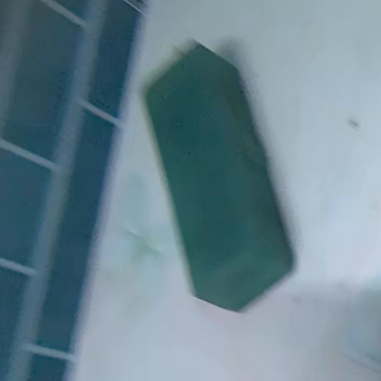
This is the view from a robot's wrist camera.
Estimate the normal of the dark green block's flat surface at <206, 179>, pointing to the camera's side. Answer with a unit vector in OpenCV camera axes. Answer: x=-0.81, y=-0.38, z=-0.44
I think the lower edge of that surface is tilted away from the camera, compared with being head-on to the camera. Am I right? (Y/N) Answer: N
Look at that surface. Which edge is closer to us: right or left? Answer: Right
